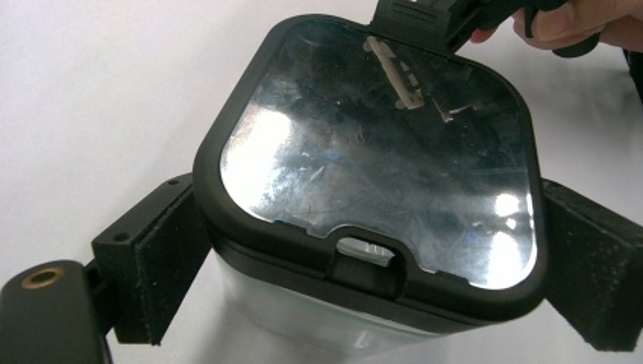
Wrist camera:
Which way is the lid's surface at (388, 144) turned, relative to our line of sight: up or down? up
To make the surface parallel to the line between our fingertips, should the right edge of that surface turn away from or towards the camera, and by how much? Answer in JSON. {"turn": "towards", "degrees": 8}
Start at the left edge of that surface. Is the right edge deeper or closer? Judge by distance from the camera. deeper
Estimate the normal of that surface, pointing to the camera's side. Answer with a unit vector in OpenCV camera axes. x=0.13, y=-0.51, z=-0.85
